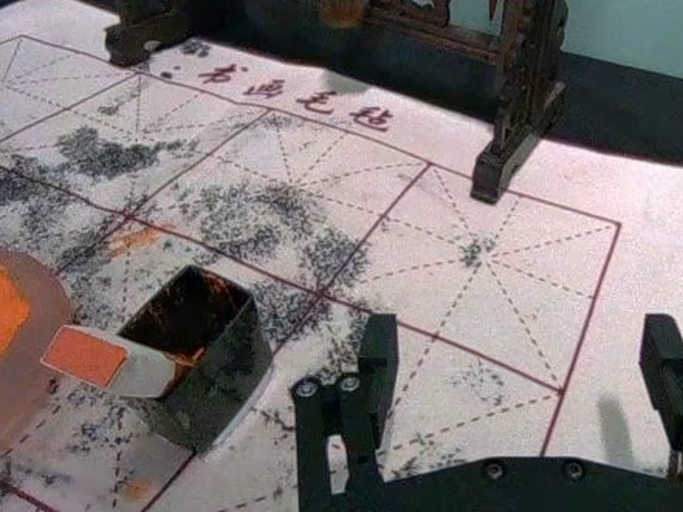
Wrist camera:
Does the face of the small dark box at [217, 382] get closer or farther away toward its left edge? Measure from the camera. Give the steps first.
Normal (right, down, forward): x=0.82, y=0.40, z=-0.41
Result: closer
